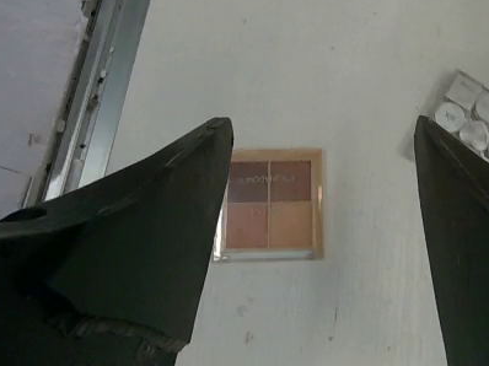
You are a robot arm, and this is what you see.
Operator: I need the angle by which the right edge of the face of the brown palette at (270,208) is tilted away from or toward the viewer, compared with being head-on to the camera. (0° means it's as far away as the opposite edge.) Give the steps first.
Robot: Normal (right, down, forward): (-0.11, -0.10, -0.99)
Result: 4 deg toward.
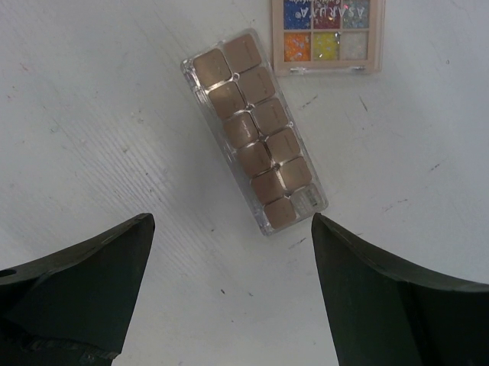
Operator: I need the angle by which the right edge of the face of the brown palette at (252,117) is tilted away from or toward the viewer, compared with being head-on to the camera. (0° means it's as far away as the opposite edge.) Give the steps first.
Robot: Normal (right, down, forward): (0.10, 0.22, -0.97)
Result: 7 deg away.
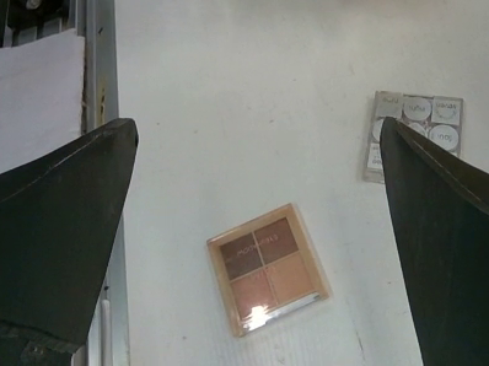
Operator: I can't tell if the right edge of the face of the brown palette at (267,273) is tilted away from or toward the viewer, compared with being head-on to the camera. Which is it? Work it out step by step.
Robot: Normal (right, down, forward): (-0.29, -0.32, -0.90)
Result: Toward.
